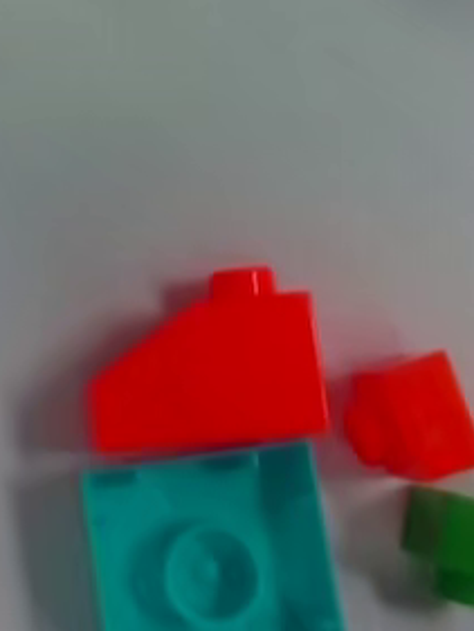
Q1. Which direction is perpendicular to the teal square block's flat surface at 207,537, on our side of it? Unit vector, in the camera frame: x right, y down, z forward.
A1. x=0.19, y=-0.05, z=-0.98

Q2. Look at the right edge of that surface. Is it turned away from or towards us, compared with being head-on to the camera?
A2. away from us

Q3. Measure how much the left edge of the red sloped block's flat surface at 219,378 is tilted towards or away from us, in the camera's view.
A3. towards us by 8°

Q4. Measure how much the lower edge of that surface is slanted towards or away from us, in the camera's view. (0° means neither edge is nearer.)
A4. towards us by 3°

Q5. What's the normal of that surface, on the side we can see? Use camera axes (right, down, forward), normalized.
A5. x=0.14, y=-0.09, z=-0.99

